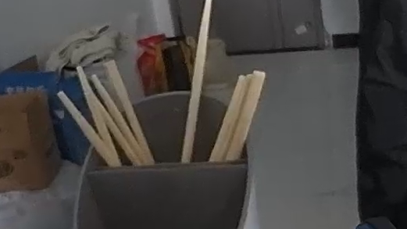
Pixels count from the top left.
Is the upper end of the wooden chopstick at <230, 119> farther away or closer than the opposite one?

Closer

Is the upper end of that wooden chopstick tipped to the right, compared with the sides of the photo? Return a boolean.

True

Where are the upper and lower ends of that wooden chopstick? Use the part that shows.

<245, 74> and <214, 163>

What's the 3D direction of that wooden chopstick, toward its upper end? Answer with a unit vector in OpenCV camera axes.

(0.27, -0.86, -0.44)

